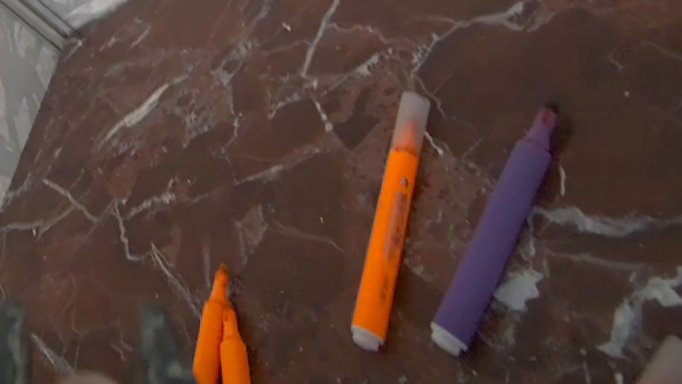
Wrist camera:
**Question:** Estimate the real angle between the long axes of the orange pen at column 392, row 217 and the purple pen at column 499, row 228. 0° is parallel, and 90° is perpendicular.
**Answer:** 17°

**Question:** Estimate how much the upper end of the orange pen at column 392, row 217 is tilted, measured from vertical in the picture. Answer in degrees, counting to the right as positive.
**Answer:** 11

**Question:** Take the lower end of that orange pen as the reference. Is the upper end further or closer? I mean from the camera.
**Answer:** Further

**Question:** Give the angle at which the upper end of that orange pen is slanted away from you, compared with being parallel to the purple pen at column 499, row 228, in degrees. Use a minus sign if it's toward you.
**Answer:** 11

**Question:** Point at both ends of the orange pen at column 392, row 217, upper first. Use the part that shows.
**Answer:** column 416, row 94 and column 365, row 348

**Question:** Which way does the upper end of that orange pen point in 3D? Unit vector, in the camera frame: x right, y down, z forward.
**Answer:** [0.27, -0.89, 0.36]

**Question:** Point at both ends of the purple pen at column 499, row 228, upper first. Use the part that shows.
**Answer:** column 552, row 109 and column 445, row 350

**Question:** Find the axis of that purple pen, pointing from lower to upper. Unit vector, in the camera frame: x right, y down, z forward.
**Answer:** [0.49, -0.86, 0.16]

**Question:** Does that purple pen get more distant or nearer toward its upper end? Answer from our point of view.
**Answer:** More distant

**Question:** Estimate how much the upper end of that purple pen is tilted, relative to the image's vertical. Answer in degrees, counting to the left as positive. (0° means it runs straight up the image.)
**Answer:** -24

